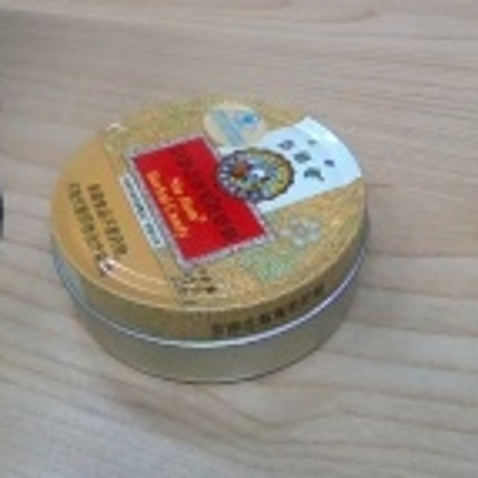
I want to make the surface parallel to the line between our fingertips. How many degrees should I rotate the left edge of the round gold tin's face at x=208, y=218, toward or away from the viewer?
turn it 3° toward the viewer
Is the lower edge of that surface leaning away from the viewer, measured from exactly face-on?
no
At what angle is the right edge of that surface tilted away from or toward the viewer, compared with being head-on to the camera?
4° toward
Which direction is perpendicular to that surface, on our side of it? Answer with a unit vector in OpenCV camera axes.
[-0.02, -0.69, -0.72]
